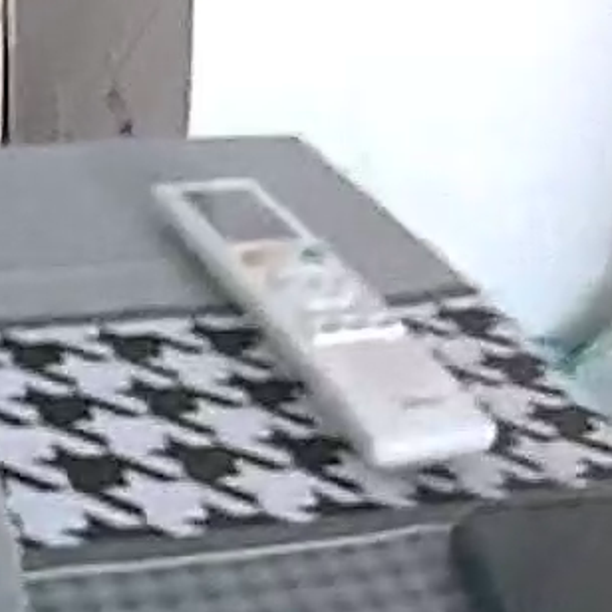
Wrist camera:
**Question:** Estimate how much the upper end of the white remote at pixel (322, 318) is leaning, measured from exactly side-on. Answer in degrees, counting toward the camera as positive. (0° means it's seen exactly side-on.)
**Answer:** -50

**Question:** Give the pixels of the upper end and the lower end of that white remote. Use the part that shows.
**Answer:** (171, 170) and (463, 475)

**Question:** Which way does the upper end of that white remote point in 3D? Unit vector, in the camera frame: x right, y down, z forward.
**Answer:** x=-0.48, y=-0.46, z=0.75

